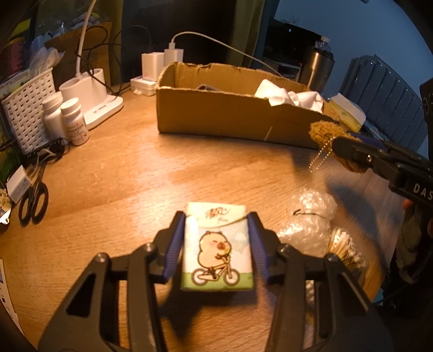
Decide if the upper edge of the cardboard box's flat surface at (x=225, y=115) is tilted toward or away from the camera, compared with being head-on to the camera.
toward

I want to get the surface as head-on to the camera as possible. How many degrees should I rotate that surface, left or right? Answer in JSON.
{"turn": "left", "degrees": 4}

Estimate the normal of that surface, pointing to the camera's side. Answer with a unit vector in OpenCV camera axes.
(0.01, 0.87, -0.49)

